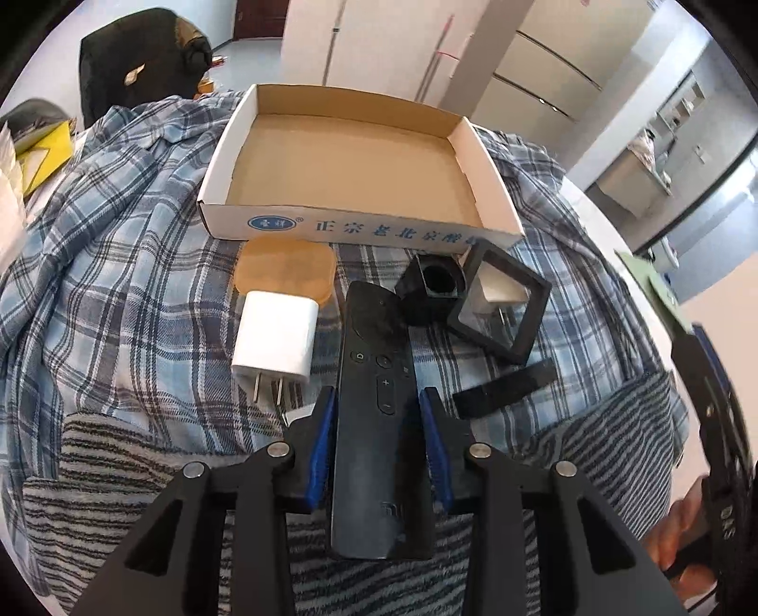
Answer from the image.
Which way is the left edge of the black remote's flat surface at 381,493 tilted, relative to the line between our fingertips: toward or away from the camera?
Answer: Toward the camera.
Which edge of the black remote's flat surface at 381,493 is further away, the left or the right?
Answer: The right edge.
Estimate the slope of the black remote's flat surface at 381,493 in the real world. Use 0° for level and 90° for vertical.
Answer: 30°.
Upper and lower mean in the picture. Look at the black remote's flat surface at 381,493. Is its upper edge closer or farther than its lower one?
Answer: Farther.
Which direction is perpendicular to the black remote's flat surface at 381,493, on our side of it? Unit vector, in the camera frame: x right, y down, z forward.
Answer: x=0.34, y=-0.79, z=-0.51
